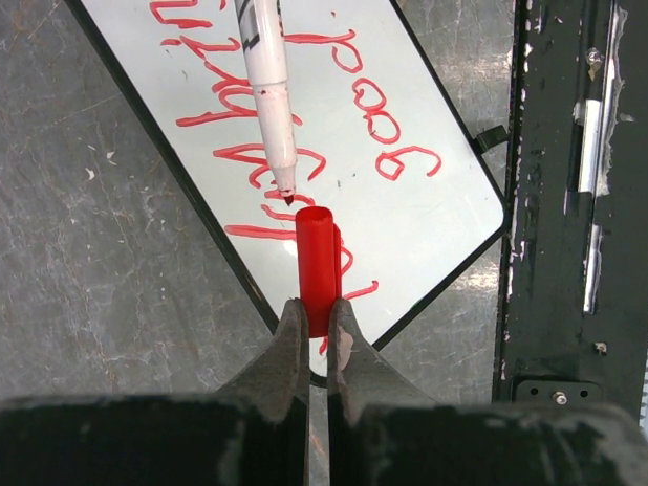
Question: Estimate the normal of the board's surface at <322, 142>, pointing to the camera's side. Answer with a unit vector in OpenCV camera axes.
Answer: x=0.50, y=-0.23, z=-0.84

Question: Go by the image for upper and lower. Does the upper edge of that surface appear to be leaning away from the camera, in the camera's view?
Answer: yes

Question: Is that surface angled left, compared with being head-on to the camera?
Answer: no

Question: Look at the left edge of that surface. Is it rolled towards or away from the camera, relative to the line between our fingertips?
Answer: towards the camera

